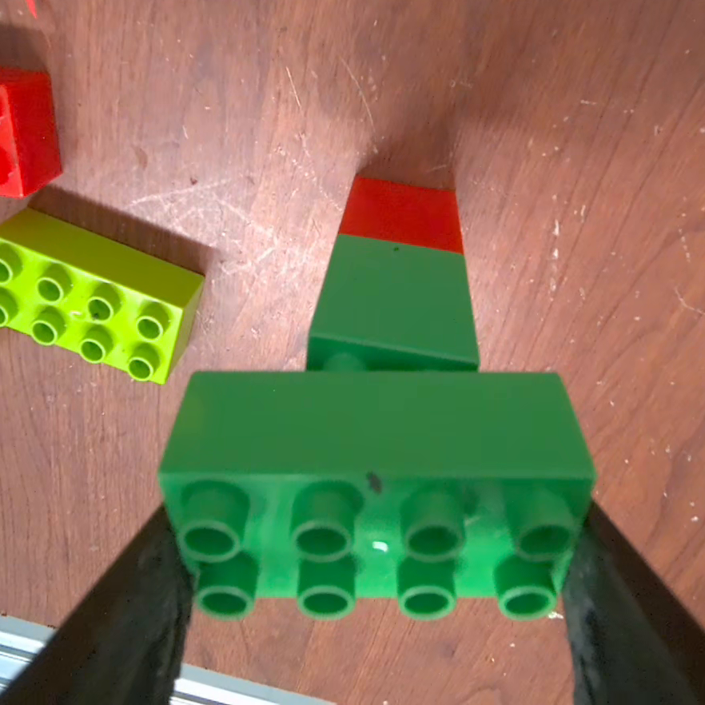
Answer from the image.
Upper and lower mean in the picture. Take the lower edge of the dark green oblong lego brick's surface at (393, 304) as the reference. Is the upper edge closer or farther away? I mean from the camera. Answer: farther away
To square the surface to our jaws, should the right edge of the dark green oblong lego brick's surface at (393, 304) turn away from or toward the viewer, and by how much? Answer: turn it toward the viewer by 6°
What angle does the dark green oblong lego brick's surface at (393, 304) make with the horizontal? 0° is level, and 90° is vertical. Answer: 90°
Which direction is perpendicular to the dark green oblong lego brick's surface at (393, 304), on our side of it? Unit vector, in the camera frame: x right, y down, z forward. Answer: x=0.08, y=-0.79, z=-0.61
